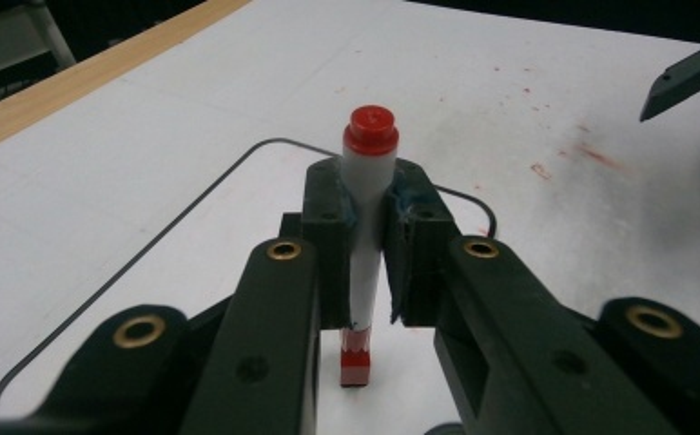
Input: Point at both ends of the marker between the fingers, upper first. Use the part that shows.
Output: (373,105) and (356,386)
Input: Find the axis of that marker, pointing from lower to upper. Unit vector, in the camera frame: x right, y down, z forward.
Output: x=0.03, y=-0.87, z=-0.50
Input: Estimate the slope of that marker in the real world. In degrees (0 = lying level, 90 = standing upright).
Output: 73 deg.
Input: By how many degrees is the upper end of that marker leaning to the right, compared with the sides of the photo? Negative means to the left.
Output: 3
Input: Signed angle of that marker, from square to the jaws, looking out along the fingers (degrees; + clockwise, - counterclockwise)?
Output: 1
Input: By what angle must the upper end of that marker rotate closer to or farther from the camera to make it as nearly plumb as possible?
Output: Turn it closer to the camera by 17 deg.
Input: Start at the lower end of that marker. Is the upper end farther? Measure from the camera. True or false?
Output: False.
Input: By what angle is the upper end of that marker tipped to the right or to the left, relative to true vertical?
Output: 0 deg.
